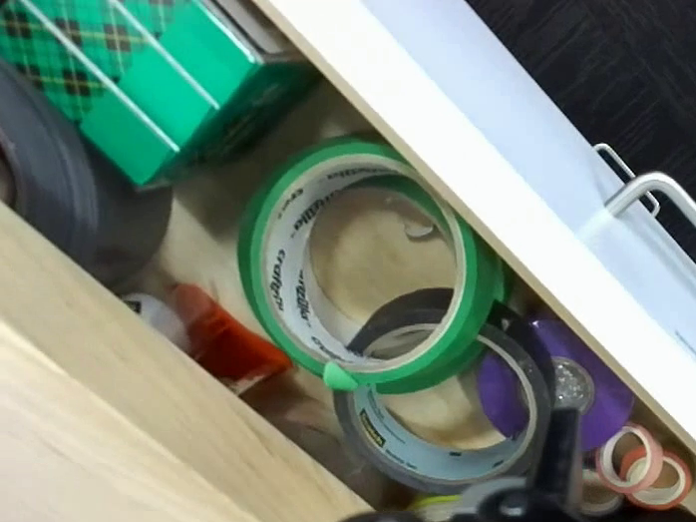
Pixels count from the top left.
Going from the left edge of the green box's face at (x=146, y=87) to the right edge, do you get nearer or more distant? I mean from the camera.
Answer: nearer
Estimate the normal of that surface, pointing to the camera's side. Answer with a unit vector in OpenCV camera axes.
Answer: (-0.38, 0.29, -0.88)
